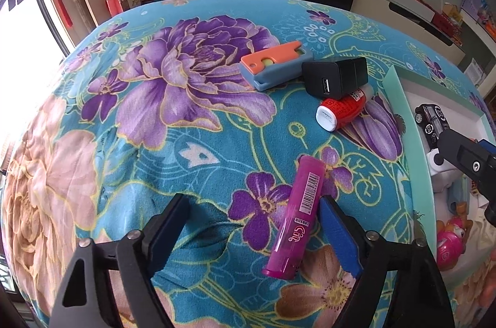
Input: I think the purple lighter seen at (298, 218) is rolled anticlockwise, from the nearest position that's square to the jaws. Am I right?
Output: No.
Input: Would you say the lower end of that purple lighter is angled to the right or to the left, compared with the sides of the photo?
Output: Left.
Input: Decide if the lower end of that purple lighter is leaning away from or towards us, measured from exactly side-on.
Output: Towards.
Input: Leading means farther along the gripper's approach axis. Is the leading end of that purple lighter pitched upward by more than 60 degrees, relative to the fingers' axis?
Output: No.
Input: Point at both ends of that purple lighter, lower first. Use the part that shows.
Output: (278, 279) and (314, 156)
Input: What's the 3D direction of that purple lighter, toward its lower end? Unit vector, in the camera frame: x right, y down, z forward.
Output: x=-0.36, y=0.84, z=-0.40
